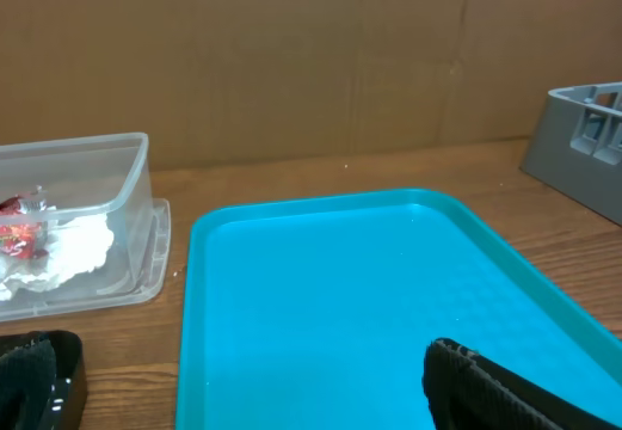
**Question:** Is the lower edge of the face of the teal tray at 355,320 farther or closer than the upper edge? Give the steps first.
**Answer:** Normal (right, down, forward): [0.01, -0.86, -0.52]
Result: Closer

